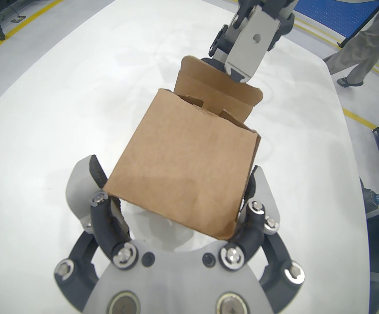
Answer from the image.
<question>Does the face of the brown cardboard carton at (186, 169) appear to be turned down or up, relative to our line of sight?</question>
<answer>Up</answer>
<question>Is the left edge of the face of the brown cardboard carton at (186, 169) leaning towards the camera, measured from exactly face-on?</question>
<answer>Yes</answer>
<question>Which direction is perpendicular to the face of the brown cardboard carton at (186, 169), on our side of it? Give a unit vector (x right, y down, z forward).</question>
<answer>(0.21, -0.29, -0.93)</answer>
